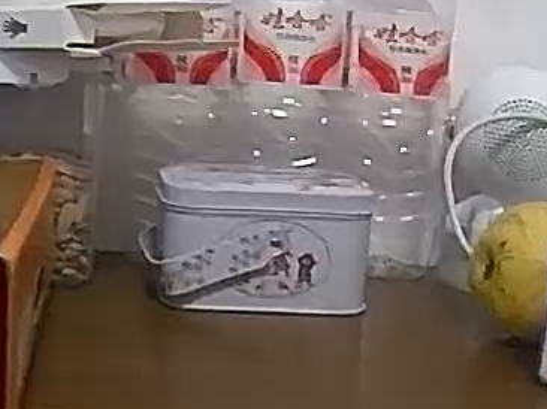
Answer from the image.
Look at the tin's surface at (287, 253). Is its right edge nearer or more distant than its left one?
more distant
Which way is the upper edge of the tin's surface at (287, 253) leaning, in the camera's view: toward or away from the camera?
toward
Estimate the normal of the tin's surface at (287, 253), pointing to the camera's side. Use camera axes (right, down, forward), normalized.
[0.19, 0.13, -0.97]
